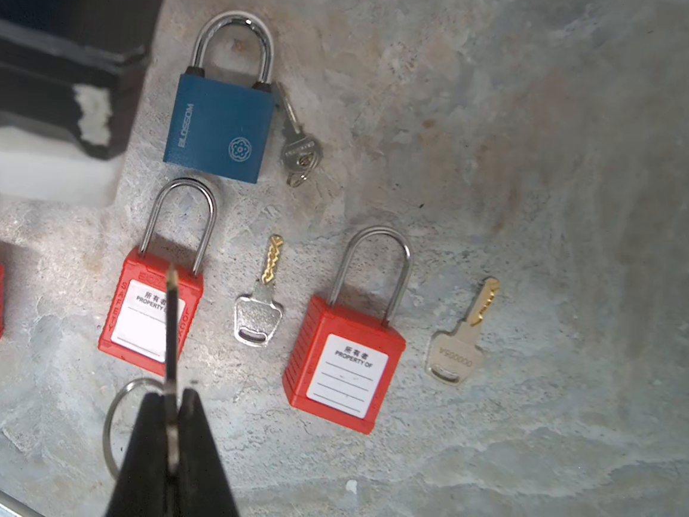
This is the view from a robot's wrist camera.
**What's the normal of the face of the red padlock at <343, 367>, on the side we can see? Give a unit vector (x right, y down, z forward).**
[0.31, 0.26, -0.92]

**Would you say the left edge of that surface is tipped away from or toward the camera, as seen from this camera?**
toward

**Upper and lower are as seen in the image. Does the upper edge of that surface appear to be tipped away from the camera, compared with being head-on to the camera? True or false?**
false

